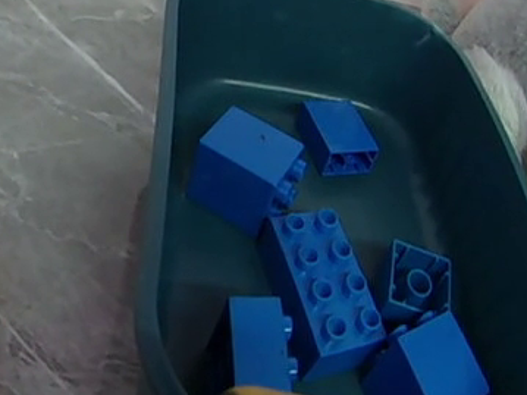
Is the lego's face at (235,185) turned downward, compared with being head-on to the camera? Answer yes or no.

yes

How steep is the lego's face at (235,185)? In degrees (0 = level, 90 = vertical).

87°

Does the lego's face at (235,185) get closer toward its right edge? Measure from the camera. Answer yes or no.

yes

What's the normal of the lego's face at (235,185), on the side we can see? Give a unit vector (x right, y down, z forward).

x=-0.42, y=0.52, z=-0.74

